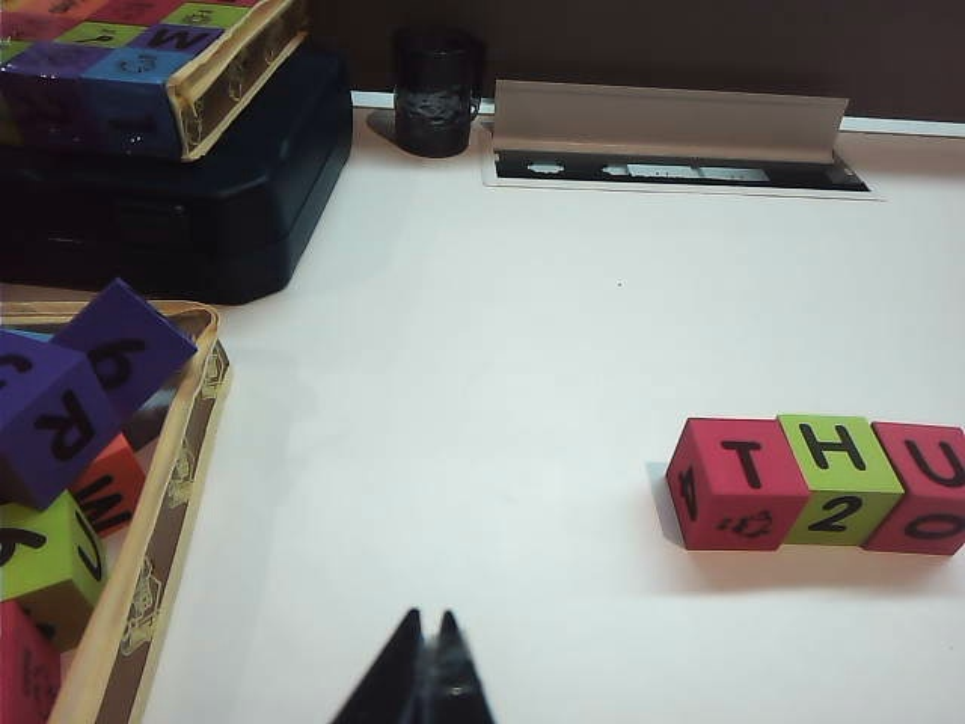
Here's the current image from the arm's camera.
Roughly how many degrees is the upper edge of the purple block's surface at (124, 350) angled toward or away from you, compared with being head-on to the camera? 7 degrees toward me
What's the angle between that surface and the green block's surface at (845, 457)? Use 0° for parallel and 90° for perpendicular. 59 degrees
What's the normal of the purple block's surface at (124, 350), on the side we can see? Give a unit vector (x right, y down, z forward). x=0.48, y=0.14, z=-0.87
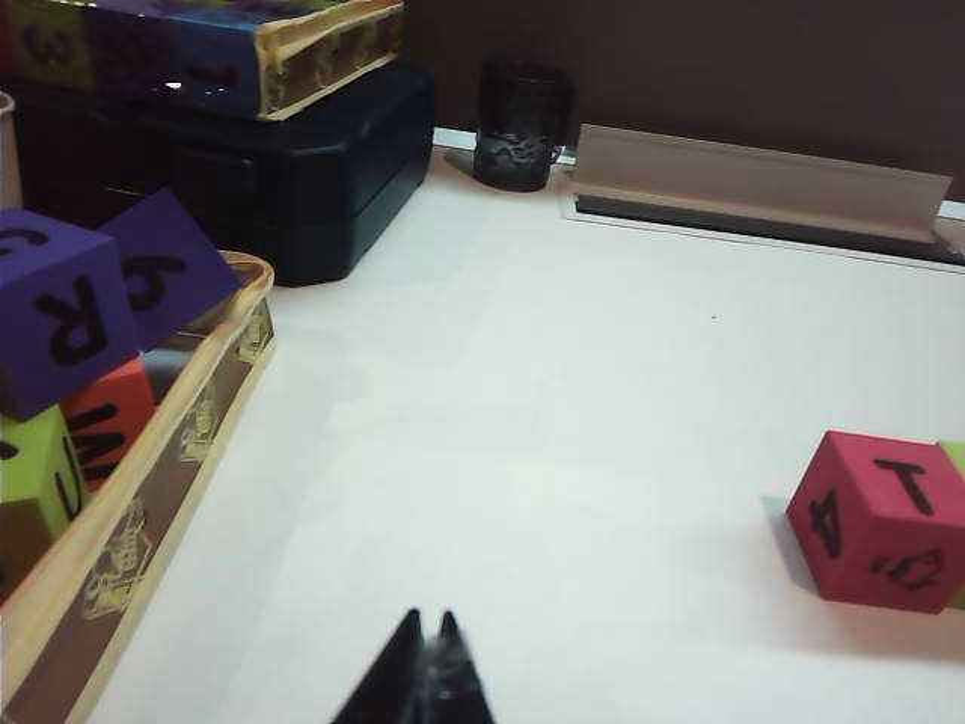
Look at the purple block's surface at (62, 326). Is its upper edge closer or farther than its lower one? Closer
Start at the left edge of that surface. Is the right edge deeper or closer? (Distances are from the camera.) Deeper
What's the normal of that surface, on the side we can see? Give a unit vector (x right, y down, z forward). x=0.91, y=0.28, z=-0.31
